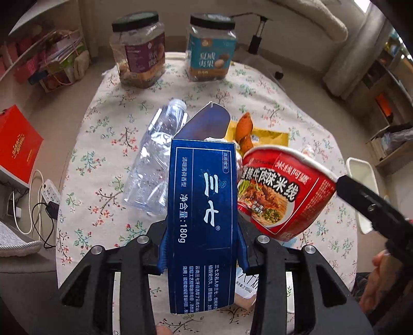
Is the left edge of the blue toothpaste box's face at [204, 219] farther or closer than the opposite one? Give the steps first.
Normal (right, down, forward): [0.21, -0.20, -0.96]
Result: Closer.
